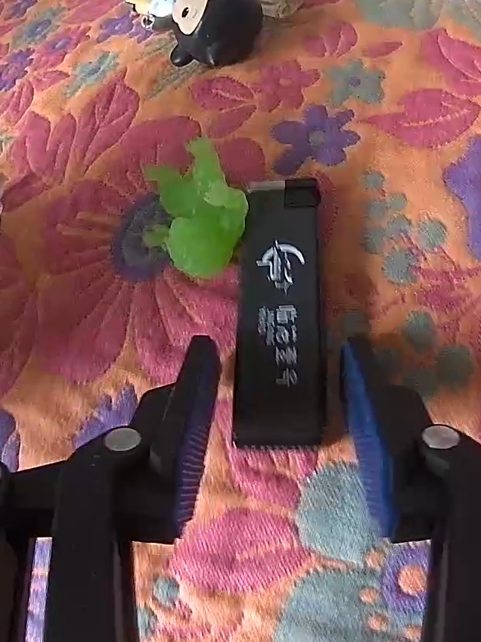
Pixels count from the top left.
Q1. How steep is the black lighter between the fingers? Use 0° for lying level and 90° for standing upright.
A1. 1°

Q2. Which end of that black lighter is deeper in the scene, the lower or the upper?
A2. upper

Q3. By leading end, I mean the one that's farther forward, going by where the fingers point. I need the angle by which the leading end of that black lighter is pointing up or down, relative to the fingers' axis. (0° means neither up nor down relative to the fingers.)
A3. up by 42°

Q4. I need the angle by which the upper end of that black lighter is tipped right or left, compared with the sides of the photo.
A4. right by 1°

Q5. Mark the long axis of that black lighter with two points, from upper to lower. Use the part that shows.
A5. [281, 179] and [279, 447]

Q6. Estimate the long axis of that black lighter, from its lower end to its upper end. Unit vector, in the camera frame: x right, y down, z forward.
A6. x=0.05, y=-0.93, z=0.37

